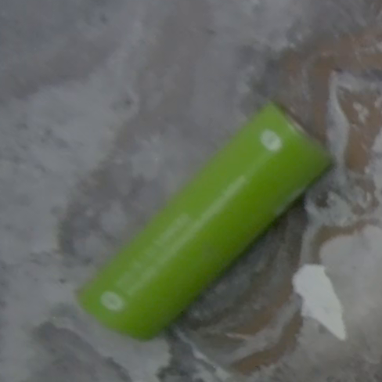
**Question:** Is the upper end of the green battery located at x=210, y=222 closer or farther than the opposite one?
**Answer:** Closer

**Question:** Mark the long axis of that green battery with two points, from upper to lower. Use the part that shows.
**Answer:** x=303, y=128 and x=107, y=326

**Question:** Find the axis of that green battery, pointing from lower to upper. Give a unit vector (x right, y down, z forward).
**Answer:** x=0.61, y=-0.72, z=-0.32

